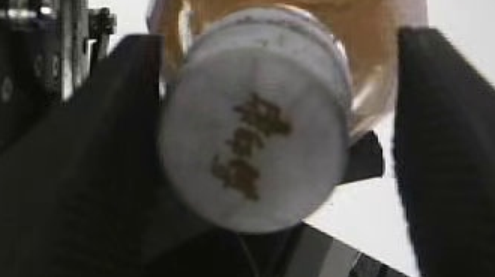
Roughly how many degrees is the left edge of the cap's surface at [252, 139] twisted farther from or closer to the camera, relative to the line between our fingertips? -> Farther by 2°.
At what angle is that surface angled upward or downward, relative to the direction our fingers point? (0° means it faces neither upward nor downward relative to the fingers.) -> Up by 18°.
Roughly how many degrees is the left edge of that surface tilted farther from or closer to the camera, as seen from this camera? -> Farther by 3°.
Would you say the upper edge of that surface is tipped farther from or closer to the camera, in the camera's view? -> Closer.
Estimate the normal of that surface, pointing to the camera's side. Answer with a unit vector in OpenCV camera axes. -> x=-0.06, y=0.37, z=-0.93
